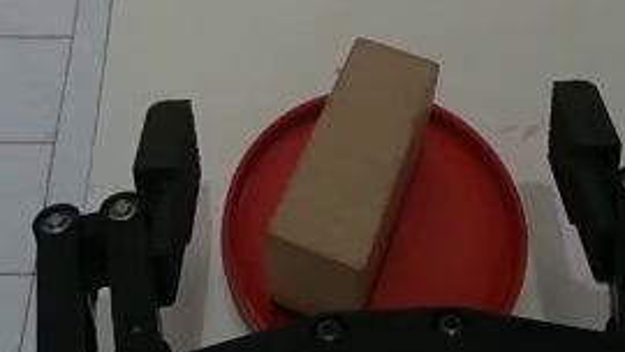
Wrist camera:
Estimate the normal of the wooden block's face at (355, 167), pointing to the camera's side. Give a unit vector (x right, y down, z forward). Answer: x=0.06, y=-0.47, z=-0.88
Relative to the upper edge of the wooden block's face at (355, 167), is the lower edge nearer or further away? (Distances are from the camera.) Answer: Nearer.
